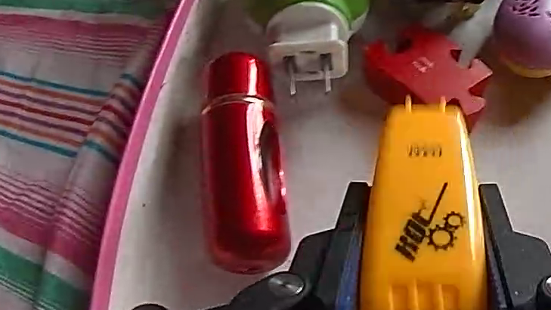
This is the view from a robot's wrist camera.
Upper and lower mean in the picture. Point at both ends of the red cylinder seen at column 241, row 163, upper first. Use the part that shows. column 237, row 52 and column 252, row 274
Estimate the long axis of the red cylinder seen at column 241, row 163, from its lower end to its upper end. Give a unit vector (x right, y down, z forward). [-0.08, -0.88, 0.46]
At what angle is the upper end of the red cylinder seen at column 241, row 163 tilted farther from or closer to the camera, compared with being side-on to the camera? farther from the camera by 28 degrees
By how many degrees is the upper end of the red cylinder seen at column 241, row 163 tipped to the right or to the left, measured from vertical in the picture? to the left by 4 degrees
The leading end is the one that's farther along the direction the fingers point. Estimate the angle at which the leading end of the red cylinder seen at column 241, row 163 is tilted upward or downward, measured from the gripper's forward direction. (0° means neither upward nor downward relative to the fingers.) upward by 40 degrees
